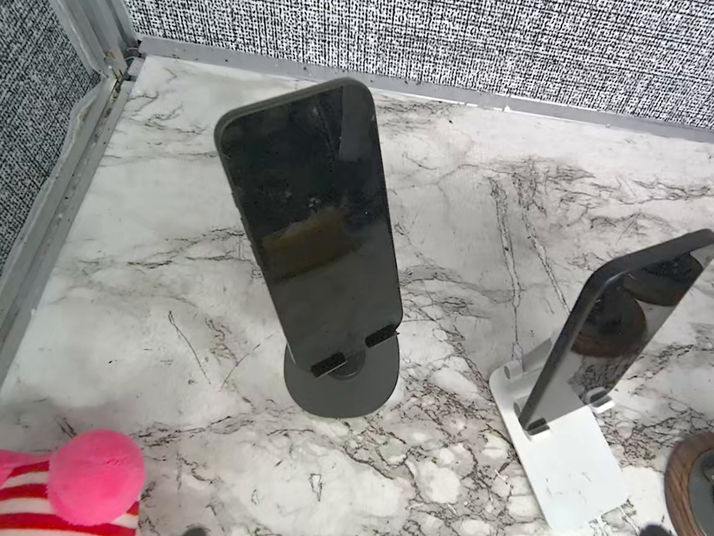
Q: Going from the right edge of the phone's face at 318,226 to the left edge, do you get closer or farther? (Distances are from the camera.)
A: Closer
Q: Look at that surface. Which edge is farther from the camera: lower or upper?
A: Lower
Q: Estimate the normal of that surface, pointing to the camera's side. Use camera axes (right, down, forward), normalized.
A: (0.44, 0.50, -0.74)
